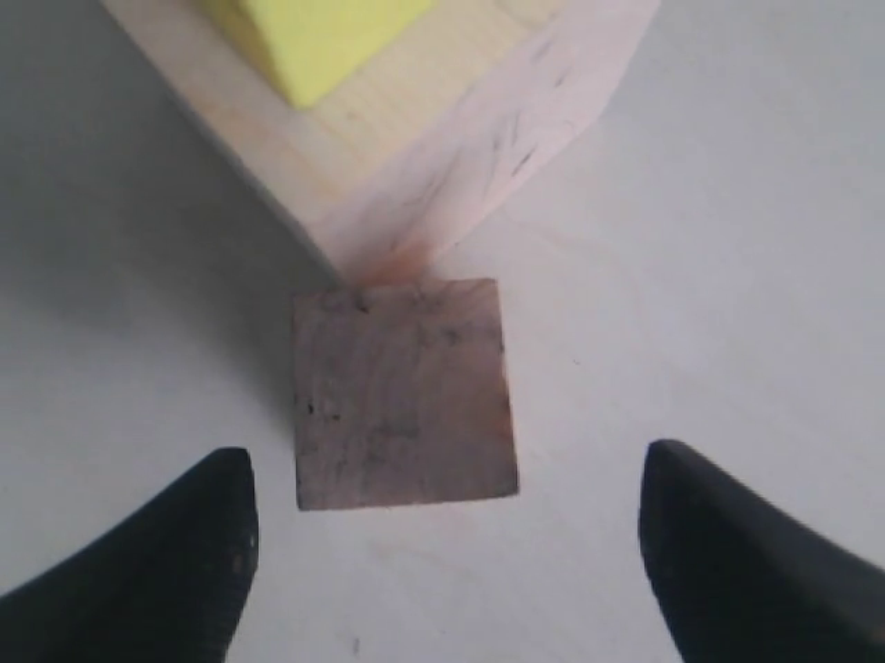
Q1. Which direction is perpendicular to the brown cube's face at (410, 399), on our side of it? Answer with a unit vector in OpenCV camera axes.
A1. (-0.04, -0.14, -0.99)

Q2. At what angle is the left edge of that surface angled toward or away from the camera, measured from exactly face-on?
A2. 5° away

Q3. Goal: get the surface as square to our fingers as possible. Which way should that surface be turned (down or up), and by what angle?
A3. turn it 31° down

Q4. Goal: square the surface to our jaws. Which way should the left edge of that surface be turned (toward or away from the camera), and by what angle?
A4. turn it 4° toward the camera

